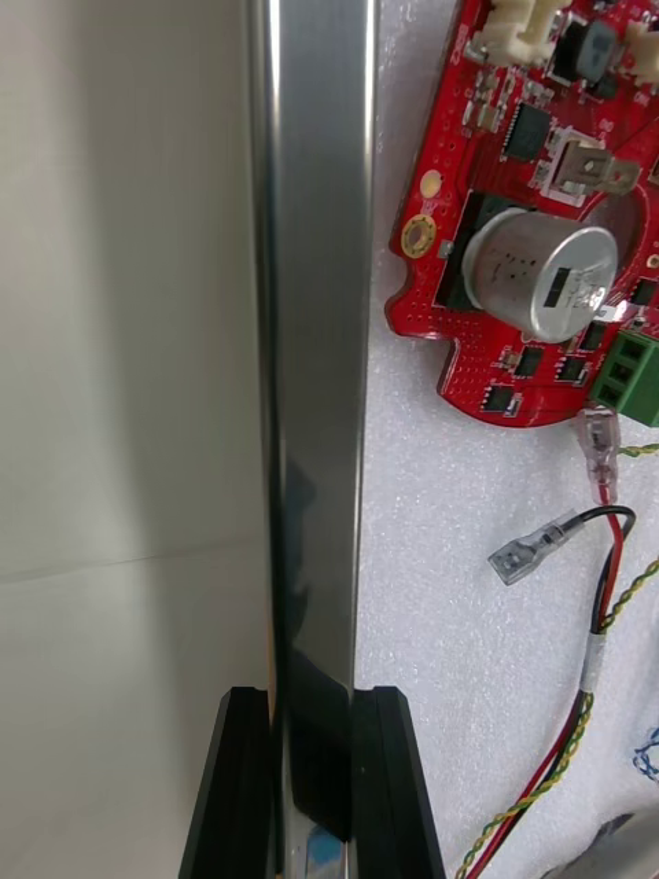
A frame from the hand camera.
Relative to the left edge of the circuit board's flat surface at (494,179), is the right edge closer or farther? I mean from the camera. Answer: Farther
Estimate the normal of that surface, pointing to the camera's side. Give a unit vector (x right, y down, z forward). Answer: [0.40, 0.38, -0.83]
